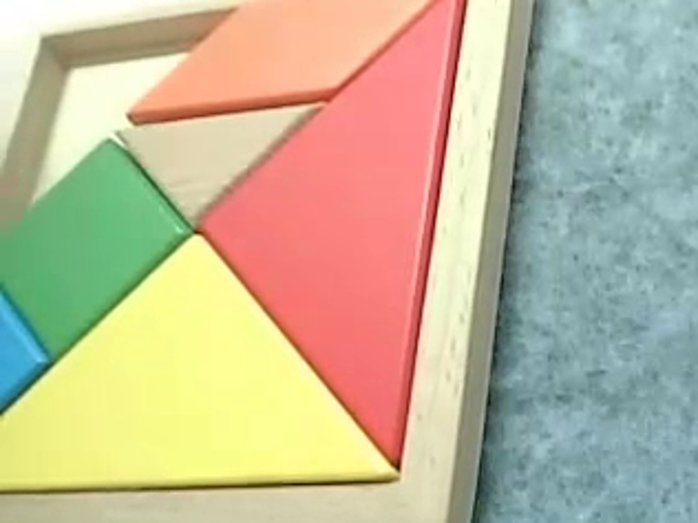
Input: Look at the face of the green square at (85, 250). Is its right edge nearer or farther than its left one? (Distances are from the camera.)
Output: nearer
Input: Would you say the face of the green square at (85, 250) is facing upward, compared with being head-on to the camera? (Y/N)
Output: Y
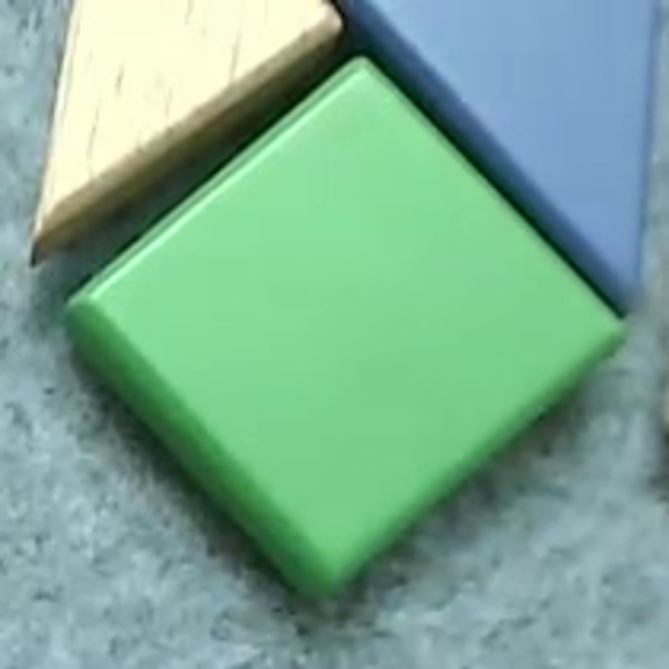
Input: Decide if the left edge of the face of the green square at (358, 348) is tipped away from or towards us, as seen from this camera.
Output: towards
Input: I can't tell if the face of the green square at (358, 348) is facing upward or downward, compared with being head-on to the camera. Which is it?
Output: up
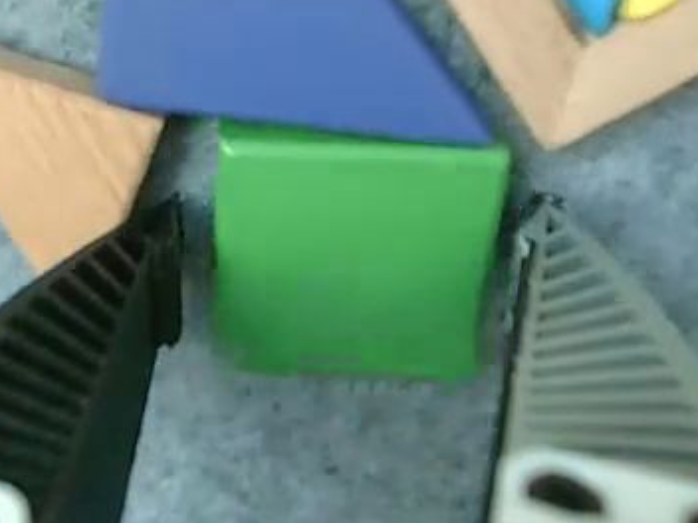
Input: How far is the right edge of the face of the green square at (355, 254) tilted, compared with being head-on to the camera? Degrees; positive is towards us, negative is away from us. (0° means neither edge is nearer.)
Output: -5
